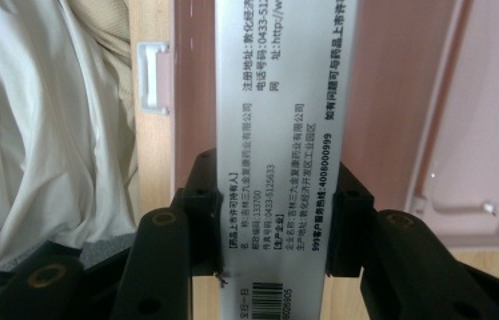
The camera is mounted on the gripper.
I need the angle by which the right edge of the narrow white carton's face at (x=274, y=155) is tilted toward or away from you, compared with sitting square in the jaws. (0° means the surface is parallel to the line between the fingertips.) 2° toward.
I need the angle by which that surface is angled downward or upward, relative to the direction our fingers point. 0°.
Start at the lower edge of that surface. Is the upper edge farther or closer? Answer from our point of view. Closer.
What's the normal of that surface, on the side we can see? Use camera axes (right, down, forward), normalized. [0.01, 0.30, -0.95]
